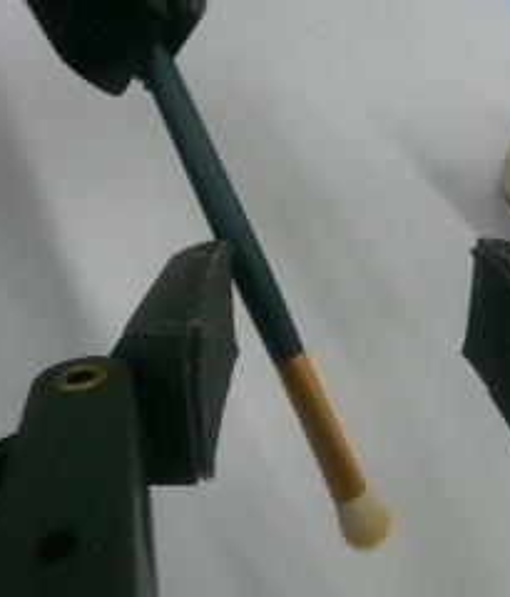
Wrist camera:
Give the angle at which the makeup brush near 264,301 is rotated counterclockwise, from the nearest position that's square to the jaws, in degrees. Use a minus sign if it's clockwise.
24
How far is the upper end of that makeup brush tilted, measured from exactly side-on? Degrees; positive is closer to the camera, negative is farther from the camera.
7
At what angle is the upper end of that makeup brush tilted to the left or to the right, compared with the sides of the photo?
left by 24 degrees
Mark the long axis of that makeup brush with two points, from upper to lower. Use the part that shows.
151,48 and 374,545
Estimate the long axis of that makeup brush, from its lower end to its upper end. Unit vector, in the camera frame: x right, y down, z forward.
x=-0.41, y=-0.91, z=-0.09
